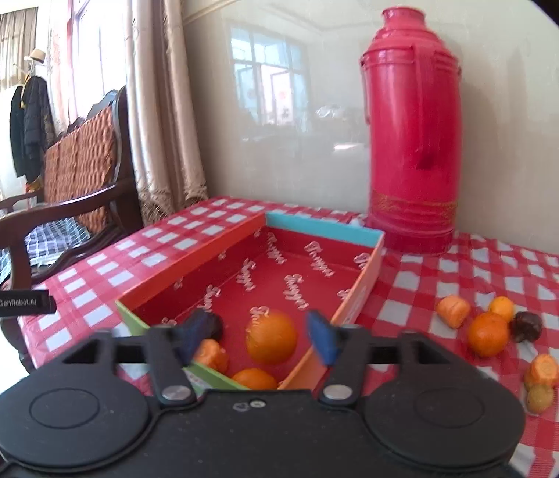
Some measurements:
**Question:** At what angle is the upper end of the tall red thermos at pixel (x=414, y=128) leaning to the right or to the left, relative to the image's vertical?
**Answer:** 4° to the left

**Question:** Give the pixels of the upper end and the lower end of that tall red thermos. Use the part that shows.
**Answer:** (x=393, y=6) and (x=412, y=253)

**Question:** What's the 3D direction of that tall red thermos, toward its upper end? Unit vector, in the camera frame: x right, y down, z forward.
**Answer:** x=-0.14, y=-0.90, z=-0.42

